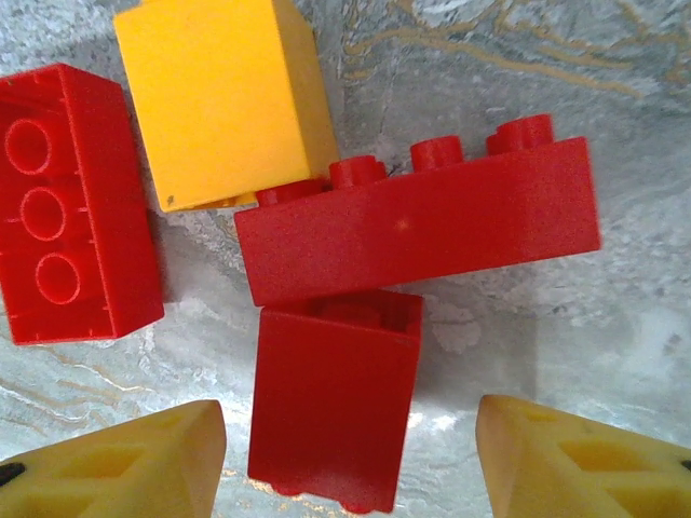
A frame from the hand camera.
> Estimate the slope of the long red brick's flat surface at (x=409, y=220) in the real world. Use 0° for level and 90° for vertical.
1°.
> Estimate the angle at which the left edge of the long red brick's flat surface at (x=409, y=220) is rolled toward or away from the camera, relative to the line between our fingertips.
Away by 10°.
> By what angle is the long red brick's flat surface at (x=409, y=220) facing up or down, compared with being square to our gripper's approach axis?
Up by 16°.
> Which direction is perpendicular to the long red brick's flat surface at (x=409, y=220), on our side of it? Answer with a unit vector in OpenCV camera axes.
[-0.19, 0.16, -0.97]
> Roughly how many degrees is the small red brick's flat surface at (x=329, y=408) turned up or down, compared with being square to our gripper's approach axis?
Up by 18°.
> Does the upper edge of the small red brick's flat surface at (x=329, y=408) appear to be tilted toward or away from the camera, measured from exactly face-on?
Toward.
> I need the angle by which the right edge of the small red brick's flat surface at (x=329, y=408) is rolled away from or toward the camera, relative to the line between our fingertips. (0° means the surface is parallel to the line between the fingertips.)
Toward by 11°.
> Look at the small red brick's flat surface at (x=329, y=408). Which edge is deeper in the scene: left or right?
Left.
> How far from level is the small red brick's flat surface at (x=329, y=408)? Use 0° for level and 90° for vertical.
1°.
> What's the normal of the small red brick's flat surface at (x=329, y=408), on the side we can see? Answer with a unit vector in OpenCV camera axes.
[-0.19, 0.13, -0.97]
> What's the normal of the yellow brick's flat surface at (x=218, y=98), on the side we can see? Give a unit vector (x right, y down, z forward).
[-0.20, 0.14, -0.97]
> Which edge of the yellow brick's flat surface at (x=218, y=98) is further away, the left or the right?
Left.
